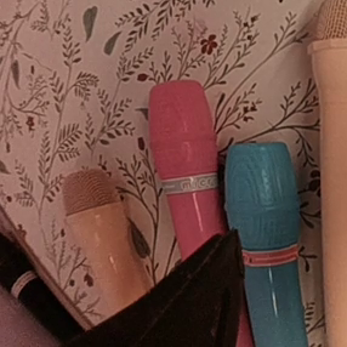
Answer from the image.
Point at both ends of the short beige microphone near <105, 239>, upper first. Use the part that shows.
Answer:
<79, 171> and <136, 306>
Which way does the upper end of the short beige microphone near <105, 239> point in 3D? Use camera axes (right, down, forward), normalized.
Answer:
x=-0.34, y=-0.94, z=-0.04
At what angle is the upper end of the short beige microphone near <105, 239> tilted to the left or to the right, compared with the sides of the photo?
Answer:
23° left
